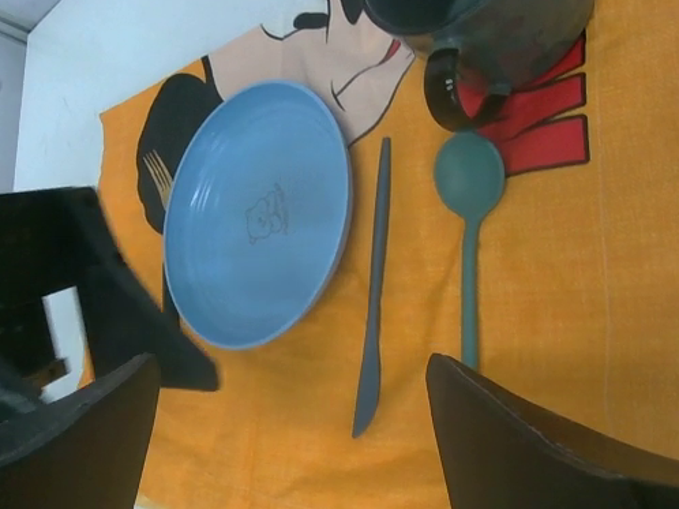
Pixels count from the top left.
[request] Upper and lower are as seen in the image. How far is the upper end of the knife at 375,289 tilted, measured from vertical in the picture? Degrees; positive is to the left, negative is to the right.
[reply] -4
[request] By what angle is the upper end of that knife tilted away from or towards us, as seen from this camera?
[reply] away by 3 deg
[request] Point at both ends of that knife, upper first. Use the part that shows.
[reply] 386,138 and 364,438
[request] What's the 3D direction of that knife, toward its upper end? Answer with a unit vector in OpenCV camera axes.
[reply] [0.07, -0.99, 0.11]
